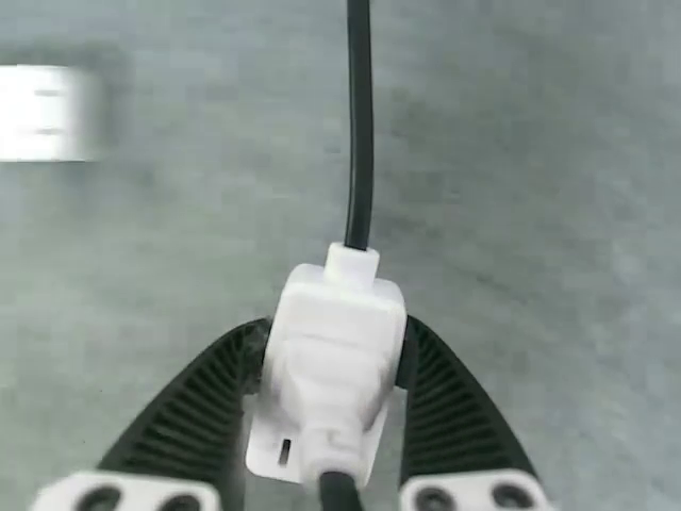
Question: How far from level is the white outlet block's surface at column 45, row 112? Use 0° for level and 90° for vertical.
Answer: 3 degrees.

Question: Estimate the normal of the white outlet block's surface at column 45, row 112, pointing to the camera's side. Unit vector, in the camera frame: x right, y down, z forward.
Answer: [0.03, 0.13, -0.99]

